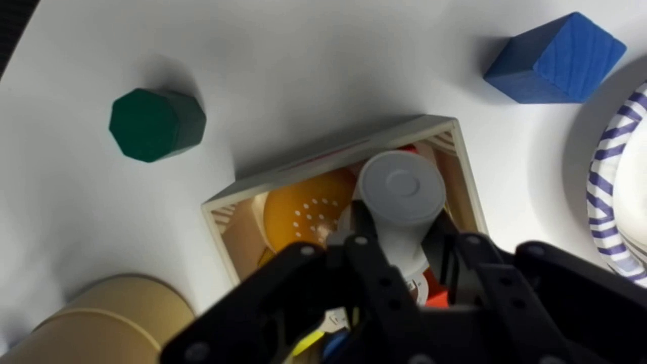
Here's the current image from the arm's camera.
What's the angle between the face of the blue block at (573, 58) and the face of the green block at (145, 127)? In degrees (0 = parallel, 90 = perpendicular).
2 degrees

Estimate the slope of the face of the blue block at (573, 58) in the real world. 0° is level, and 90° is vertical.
1 degree

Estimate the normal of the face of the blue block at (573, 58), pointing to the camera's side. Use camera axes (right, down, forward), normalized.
[-0.05, 0.21, -0.98]

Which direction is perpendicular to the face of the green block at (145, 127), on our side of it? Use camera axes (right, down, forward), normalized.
[-0.07, 0.18, -0.98]

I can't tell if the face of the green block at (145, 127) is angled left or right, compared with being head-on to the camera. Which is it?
left

